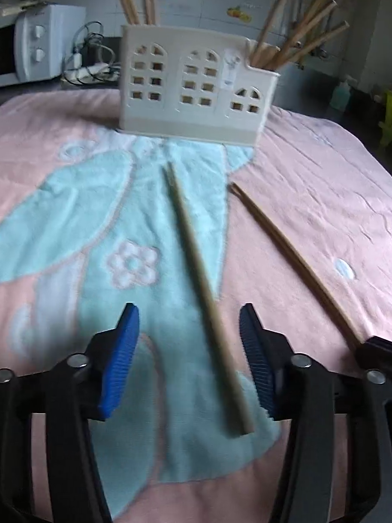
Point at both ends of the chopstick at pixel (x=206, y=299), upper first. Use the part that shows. (x=167, y=163) and (x=246, y=434)
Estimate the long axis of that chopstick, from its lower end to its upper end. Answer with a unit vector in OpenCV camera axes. [-0.23, -0.77, 0.59]
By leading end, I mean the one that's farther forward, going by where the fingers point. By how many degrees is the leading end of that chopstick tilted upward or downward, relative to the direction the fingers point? 33° up
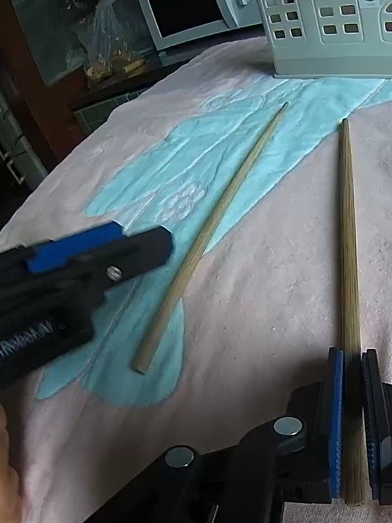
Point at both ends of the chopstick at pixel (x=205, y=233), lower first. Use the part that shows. (x=138, y=372) and (x=289, y=103)
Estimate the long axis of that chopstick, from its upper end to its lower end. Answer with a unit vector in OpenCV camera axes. [-0.42, 0.78, -0.46]
